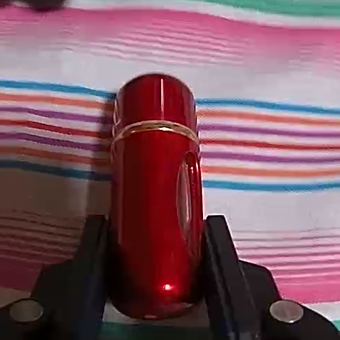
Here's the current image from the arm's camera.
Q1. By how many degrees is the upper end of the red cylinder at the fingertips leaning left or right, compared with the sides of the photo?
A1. 1 degree right.

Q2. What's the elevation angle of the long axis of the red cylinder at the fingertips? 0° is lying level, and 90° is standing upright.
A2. 2 degrees.

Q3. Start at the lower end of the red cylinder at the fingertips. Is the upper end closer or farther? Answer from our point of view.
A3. Farther.

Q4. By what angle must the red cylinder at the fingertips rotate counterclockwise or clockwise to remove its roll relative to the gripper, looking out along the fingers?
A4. Turn it 1 degree counterclockwise.

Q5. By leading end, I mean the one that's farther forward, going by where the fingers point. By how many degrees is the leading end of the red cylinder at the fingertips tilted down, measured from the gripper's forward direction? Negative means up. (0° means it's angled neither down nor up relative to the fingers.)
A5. -46

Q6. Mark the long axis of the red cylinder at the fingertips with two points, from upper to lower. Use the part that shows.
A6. (157, 74) and (154, 318)

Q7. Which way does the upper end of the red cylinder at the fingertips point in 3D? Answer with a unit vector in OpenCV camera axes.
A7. (0.00, -0.93, 0.37)

